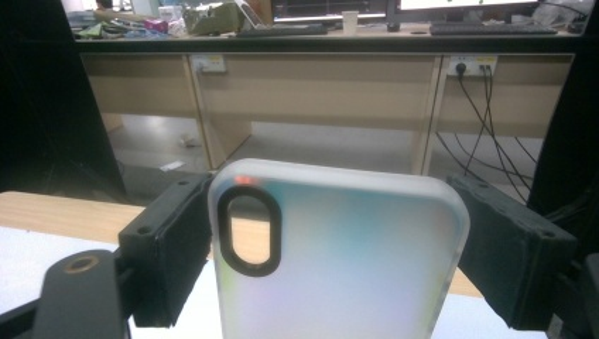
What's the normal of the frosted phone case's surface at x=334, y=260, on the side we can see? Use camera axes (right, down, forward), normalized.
[-0.09, 0.37, -0.92]
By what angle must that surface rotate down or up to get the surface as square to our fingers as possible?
turn it up by 4°
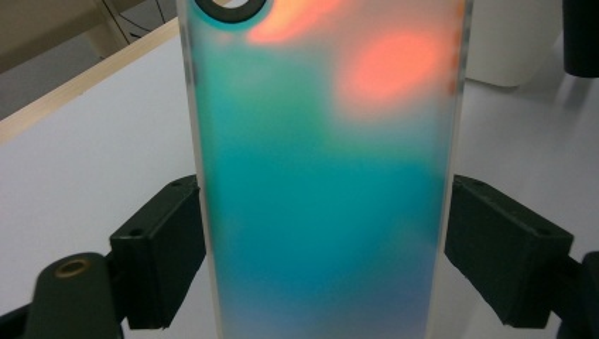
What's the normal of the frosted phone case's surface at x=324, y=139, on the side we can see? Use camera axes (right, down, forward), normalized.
[-0.02, 0.14, -0.99]
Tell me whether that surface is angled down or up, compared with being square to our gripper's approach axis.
up
